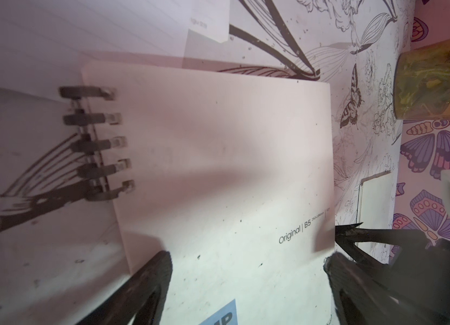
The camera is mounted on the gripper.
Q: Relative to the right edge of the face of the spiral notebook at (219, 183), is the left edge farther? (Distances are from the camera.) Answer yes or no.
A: No
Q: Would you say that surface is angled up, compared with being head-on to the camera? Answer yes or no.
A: No
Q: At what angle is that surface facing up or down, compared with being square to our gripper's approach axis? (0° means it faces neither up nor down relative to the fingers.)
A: 19° up
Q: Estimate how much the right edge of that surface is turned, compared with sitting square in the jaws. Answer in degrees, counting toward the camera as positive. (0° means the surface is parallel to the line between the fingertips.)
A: -35
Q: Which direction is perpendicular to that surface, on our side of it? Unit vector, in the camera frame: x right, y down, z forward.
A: (0.45, 0.12, -0.89)
